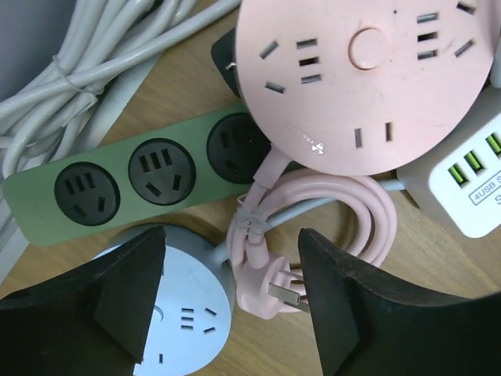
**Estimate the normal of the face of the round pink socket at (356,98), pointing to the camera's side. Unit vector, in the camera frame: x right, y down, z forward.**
(-0.01, 0.33, -0.94)

